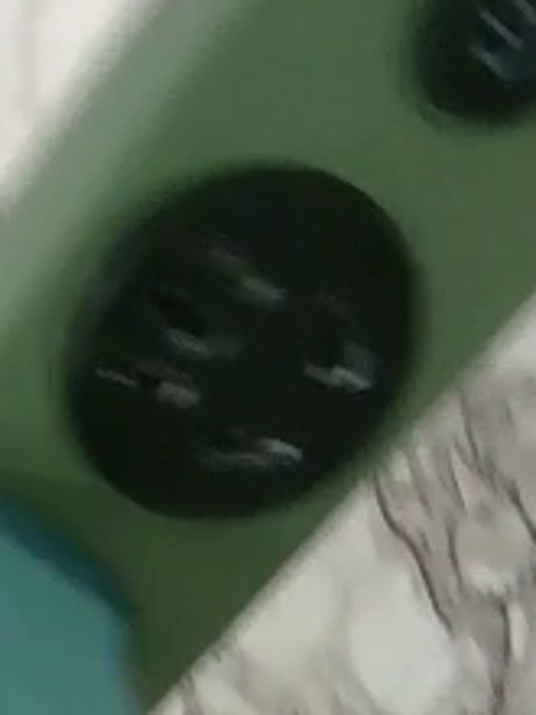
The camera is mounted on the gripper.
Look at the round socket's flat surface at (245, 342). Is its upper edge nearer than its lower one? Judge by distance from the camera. yes
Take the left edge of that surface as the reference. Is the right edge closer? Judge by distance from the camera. no
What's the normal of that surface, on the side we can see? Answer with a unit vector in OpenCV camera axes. [0.28, 0.31, -0.91]
